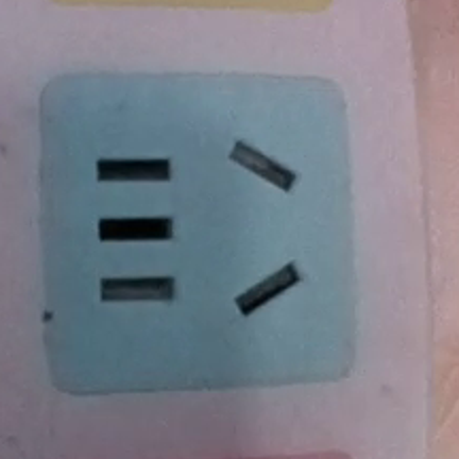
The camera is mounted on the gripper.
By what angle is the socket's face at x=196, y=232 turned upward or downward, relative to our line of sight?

6° up.

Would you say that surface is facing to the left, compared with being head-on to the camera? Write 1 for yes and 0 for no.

0

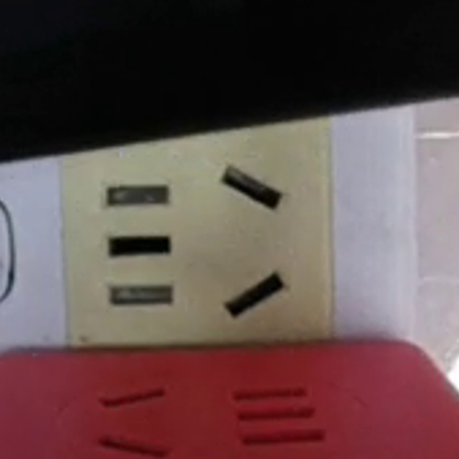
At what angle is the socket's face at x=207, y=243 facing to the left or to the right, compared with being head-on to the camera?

1° left.

